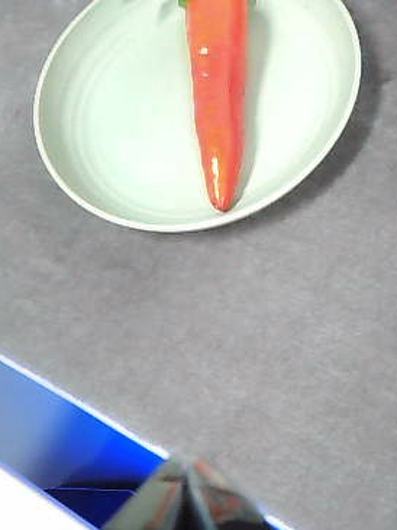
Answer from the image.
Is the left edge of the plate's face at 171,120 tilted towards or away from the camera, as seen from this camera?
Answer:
Away from the camera.
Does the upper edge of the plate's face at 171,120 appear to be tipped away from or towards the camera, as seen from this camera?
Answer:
Away from the camera.
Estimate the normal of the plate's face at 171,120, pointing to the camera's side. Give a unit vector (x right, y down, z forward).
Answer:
(-0.24, -0.42, -0.88)
